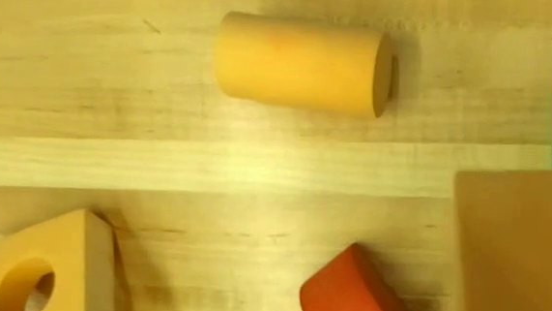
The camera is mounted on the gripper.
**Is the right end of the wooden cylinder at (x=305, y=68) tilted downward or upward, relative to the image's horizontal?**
downward

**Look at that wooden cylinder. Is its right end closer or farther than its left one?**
closer

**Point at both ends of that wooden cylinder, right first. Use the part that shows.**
(x=392, y=82) and (x=214, y=53)

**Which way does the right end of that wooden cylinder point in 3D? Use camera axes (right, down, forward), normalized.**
(0.92, 0.14, -0.36)

